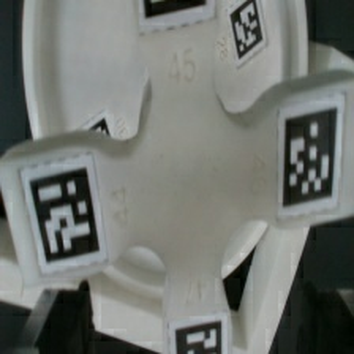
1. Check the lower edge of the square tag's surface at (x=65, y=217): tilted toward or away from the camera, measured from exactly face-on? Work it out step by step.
Normal (right, down, forward): x=0.07, y=0.36, z=-0.93
Result: away
